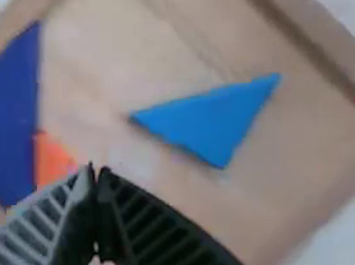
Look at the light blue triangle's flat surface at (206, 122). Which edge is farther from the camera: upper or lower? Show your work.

Normal (right, down, forward): [0.06, 0.22, -0.97]
Result: The lower edge

